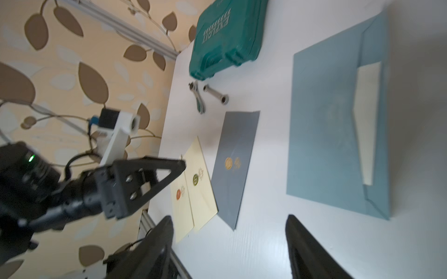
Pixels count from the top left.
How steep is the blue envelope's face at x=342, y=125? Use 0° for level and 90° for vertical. 1 deg
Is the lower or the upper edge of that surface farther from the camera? The upper edge
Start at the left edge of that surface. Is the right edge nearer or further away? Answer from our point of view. Nearer
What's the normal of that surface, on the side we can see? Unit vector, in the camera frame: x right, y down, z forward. (-0.75, -0.18, -0.63)
